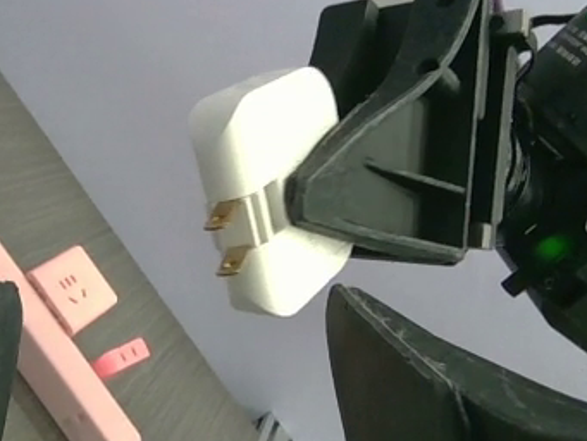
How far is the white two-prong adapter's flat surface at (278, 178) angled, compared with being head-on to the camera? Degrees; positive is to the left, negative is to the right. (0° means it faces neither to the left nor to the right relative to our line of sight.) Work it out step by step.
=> Normal (right, down, forward): (0.84, -0.01, -0.54)
Result: -56
